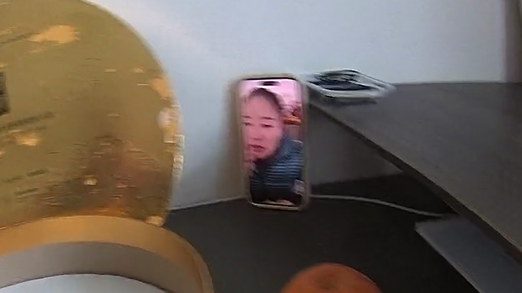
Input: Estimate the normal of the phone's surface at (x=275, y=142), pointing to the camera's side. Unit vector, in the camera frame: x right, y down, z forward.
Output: (-0.35, 0.11, -0.93)
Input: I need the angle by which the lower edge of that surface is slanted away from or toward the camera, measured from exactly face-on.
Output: Away from the camera by 6 degrees
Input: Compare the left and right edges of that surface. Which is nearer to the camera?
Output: The right edge
